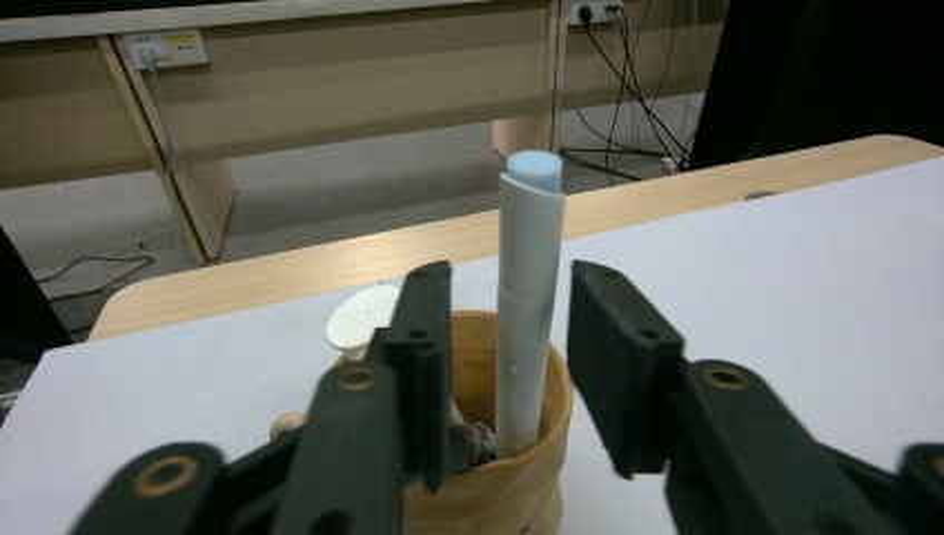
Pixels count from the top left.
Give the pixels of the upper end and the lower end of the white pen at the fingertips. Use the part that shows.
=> 537,152 and 514,457
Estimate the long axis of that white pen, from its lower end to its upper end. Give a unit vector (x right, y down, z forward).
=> x=0.01, y=-0.89, z=-0.45
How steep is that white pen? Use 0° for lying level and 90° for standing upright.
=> 80°
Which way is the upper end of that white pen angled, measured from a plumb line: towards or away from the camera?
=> away
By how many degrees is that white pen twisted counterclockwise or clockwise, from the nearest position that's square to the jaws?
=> 1° clockwise
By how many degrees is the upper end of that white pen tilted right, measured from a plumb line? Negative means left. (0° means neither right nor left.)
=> 2
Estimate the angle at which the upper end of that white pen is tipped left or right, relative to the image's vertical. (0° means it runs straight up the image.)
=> 4° right
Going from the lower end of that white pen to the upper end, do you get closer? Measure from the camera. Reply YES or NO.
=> YES
